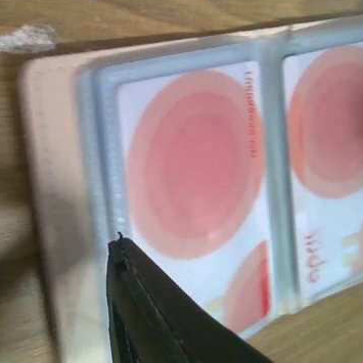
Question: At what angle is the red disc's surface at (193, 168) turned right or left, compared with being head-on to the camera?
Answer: right by 45 degrees

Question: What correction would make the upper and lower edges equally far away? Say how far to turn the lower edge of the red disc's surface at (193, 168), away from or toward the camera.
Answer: turn it toward the camera by 12 degrees

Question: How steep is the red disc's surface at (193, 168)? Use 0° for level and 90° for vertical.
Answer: 1 degree

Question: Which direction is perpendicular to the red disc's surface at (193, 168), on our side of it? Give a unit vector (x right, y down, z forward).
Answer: (0.68, 0.17, -0.72)

